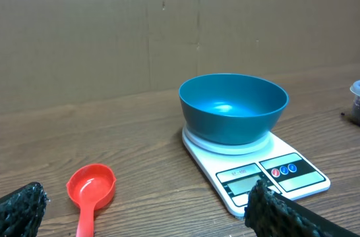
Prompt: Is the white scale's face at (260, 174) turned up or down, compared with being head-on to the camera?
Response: Up

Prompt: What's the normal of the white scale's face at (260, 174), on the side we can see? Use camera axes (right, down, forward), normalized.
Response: x=0.06, y=-0.80, z=-0.60

